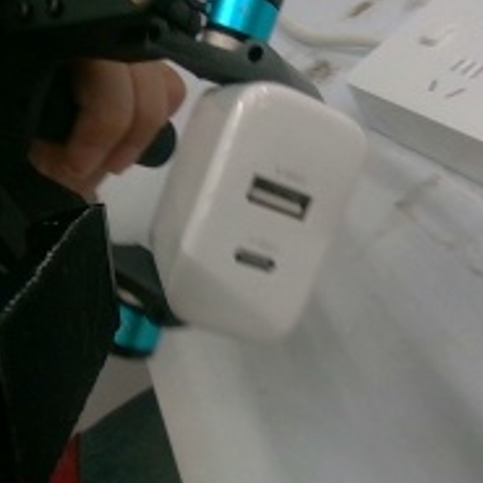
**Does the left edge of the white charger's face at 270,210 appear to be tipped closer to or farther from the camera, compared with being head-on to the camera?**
closer

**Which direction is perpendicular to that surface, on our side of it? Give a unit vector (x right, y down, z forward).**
[0.13, 0.16, -0.98]

